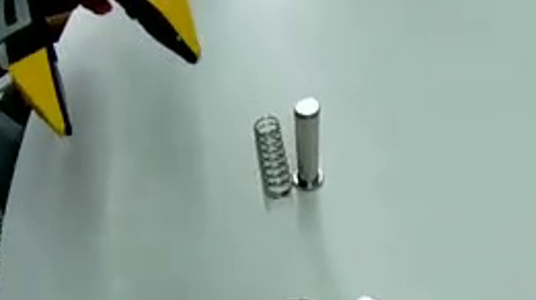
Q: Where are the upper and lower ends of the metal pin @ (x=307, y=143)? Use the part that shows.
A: (x=306, y=97) and (x=309, y=190)
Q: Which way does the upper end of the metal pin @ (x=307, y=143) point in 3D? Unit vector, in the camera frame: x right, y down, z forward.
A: [-0.11, -0.64, -0.76]
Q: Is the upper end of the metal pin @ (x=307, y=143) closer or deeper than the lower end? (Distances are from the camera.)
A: closer
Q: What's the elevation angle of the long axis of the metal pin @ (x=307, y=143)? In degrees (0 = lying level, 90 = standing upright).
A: 89 degrees
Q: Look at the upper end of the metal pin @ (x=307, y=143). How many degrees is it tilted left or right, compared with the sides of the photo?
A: left by 2 degrees
